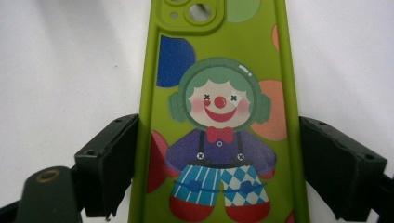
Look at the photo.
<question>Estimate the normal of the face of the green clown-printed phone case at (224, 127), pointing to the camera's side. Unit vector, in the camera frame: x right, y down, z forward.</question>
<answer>x=0.00, y=-0.25, z=-0.97</answer>
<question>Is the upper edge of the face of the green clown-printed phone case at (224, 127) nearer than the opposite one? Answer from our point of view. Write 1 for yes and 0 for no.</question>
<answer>0</answer>
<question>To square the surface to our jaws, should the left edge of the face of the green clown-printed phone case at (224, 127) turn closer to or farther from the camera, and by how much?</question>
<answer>turn it closer to the camera by 1°</answer>
